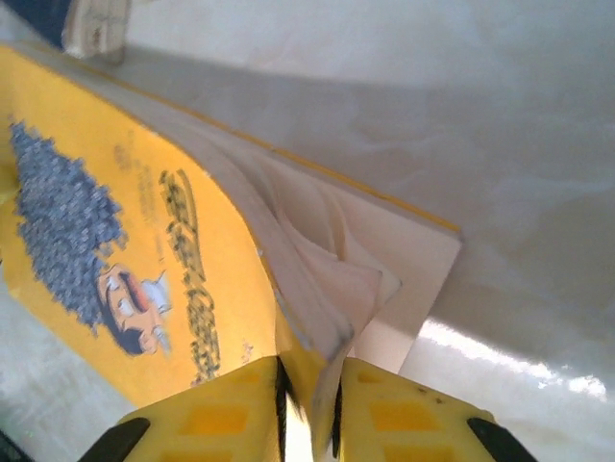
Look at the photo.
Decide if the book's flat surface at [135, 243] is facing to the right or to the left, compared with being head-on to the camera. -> Left
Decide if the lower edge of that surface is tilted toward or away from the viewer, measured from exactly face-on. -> Away
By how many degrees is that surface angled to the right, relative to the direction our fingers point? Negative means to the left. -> -32
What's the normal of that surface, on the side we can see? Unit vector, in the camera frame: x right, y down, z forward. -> x=-0.53, y=0.29, z=-0.80
